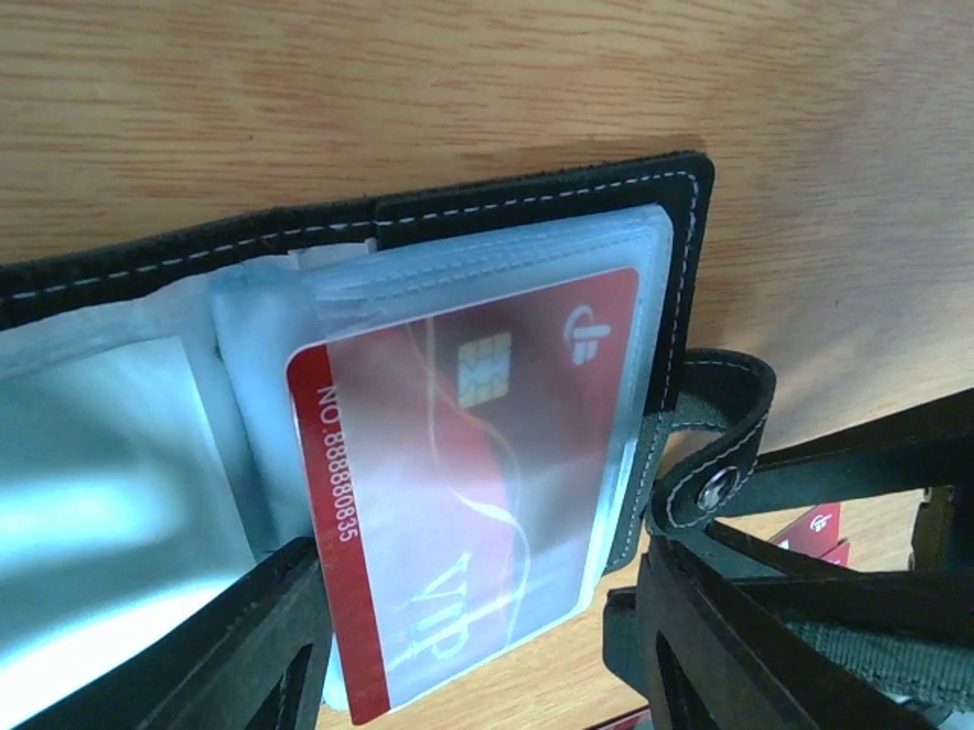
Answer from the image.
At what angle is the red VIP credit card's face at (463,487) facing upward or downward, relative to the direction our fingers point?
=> 7° down
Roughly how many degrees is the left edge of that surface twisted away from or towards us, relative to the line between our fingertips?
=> 29° towards
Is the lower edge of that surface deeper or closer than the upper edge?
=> deeper
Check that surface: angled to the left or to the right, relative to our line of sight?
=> right
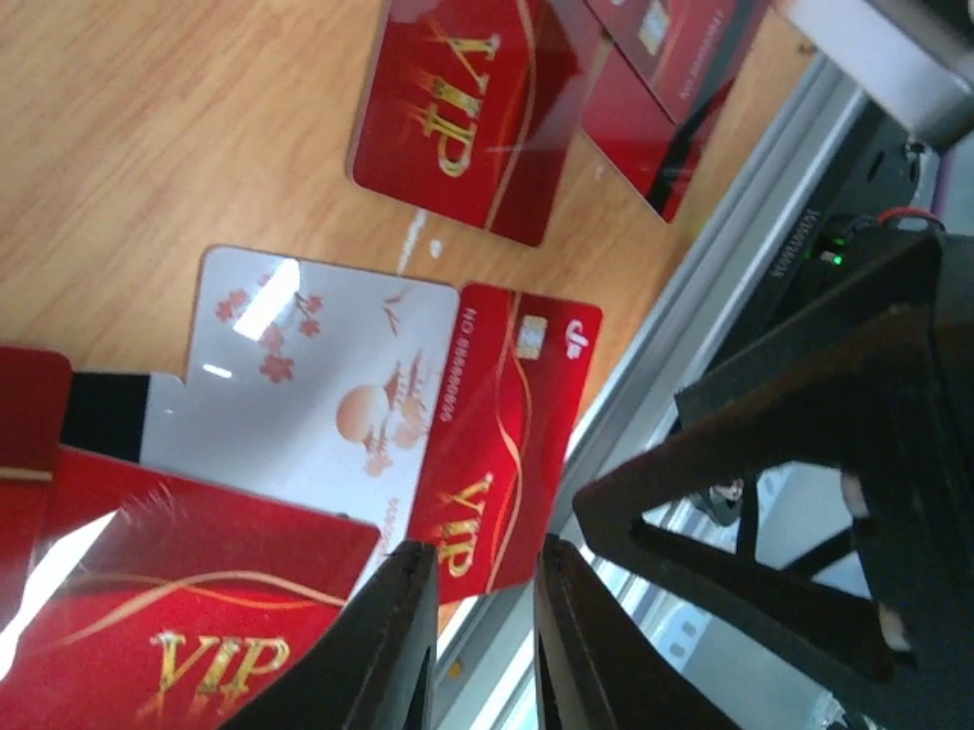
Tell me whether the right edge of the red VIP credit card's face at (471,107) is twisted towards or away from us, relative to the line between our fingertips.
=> away
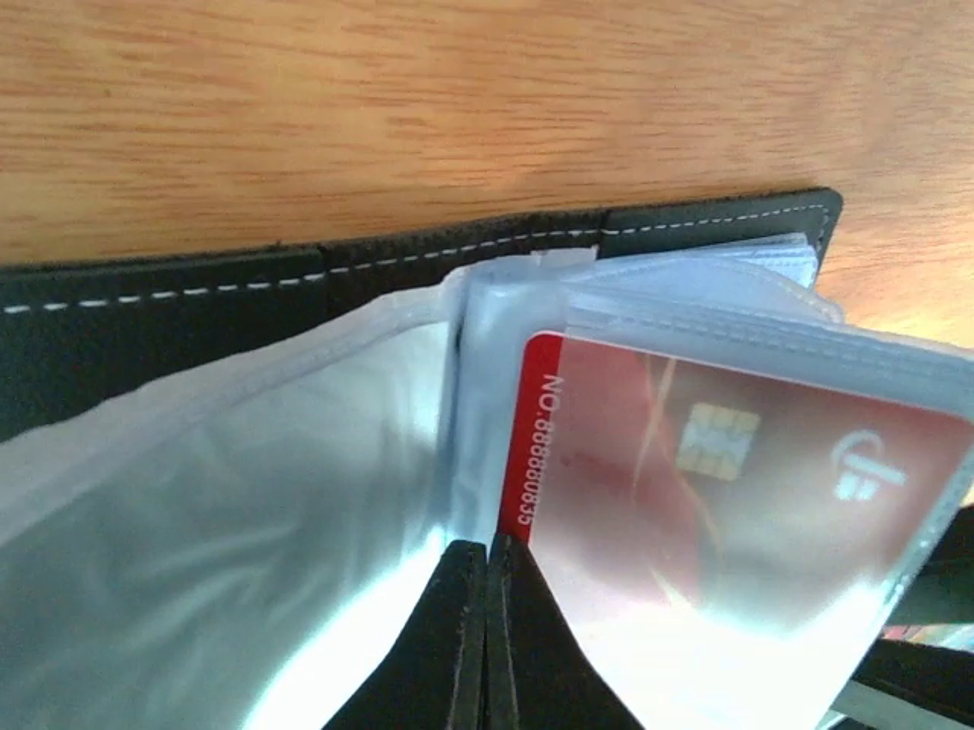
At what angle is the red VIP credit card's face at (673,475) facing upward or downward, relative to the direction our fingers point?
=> 1° down
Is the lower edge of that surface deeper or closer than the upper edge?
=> deeper
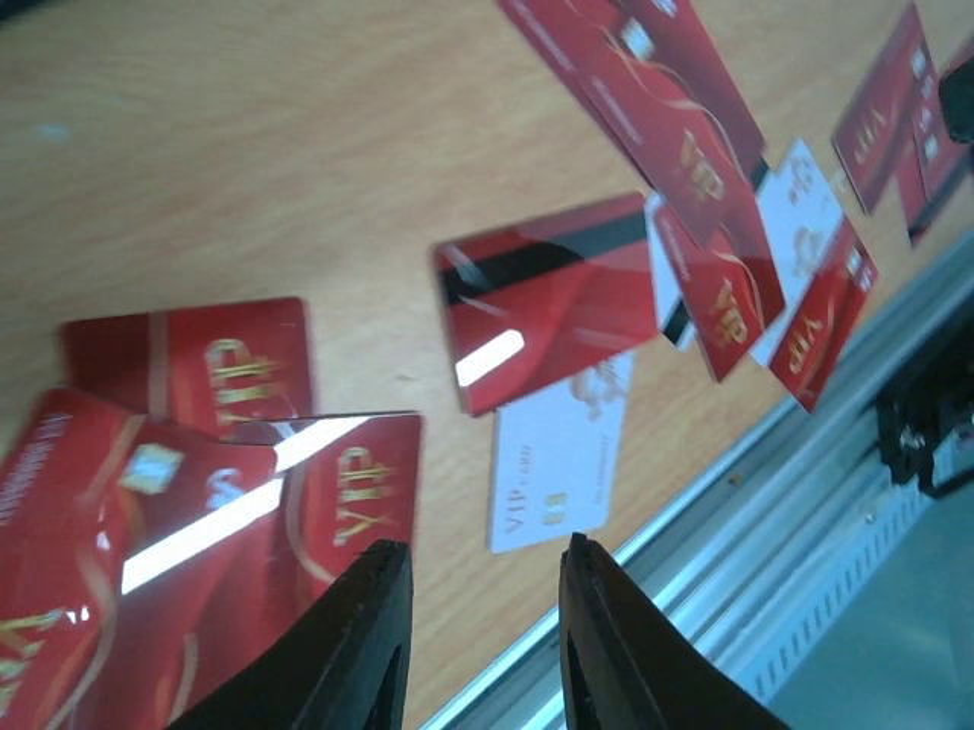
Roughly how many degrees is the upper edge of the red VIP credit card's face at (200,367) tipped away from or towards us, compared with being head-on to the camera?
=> 10° towards
